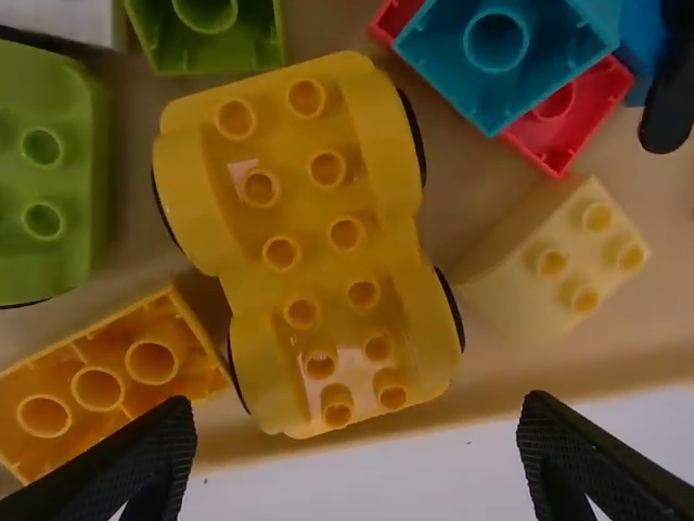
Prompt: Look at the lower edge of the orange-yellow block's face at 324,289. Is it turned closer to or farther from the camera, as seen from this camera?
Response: farther

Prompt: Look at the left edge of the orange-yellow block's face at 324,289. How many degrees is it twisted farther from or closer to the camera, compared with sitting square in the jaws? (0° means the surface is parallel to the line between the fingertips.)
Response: closer by 6 degrees

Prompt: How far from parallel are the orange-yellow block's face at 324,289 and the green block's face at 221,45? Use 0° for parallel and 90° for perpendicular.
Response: 12 degrees

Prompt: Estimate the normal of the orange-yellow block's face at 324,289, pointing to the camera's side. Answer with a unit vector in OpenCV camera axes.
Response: [0.09, 0.21, -0.97]

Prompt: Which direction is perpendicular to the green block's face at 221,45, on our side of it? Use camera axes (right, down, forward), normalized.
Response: [0.03, 0.40, -0.92]

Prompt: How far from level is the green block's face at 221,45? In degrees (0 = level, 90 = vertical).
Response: 8 degrees

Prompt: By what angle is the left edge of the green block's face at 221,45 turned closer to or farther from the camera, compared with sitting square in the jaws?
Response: closer by 3 degrees

